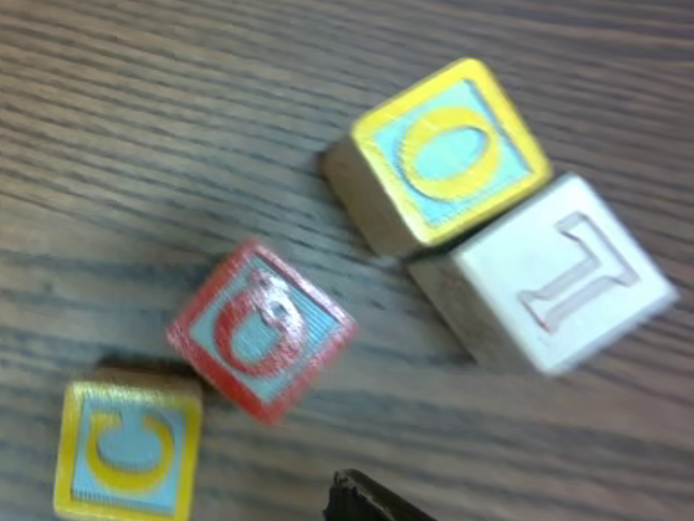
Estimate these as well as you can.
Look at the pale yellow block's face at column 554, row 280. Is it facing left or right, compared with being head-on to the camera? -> Right.
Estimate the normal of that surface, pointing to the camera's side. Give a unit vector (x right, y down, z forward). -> (0.20, -0.04, -0.98)
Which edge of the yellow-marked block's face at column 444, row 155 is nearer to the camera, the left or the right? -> Left.
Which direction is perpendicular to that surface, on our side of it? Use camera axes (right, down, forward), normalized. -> (0.23, -0.03, -0.97)
